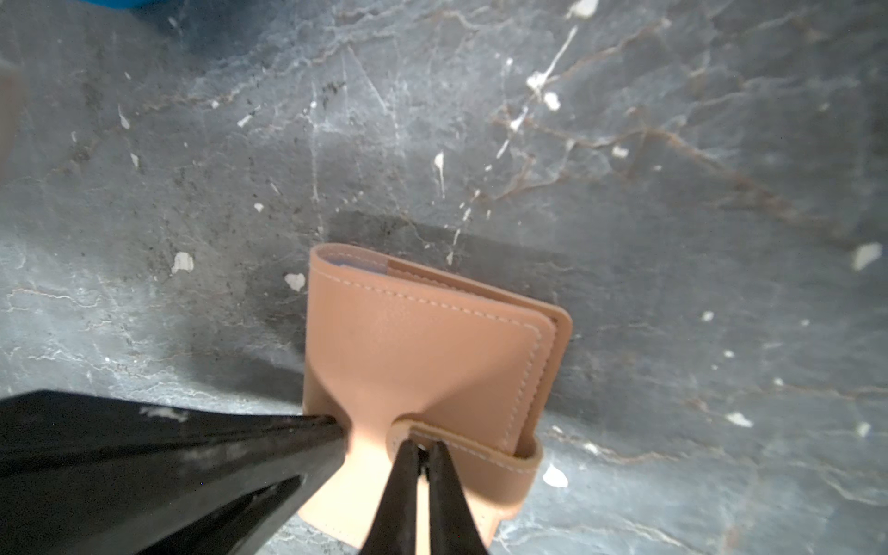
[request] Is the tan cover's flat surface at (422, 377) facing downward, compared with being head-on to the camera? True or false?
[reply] true
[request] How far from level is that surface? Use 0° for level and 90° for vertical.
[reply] 2°
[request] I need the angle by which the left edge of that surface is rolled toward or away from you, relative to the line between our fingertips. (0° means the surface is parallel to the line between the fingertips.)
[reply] 16° away
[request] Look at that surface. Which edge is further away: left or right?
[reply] left
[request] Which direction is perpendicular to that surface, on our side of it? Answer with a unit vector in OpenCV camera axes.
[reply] x=-0.22, y=0.28, z=-0.94
